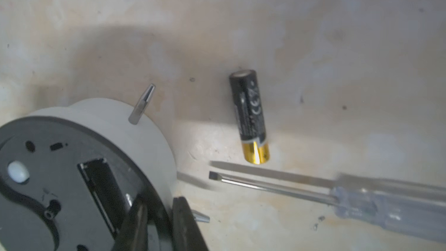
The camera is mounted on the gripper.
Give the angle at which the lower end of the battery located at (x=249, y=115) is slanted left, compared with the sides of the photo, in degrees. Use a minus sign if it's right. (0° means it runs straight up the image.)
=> -10
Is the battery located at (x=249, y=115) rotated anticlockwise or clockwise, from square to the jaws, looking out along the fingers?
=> anticlockwise
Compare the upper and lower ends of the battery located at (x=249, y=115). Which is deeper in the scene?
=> lower
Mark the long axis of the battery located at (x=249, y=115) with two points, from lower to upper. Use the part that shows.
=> (x=258, y=164) and (x=241, y=70)
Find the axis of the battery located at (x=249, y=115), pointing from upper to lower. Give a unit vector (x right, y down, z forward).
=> x=0.17, y=0.90, z=0.41
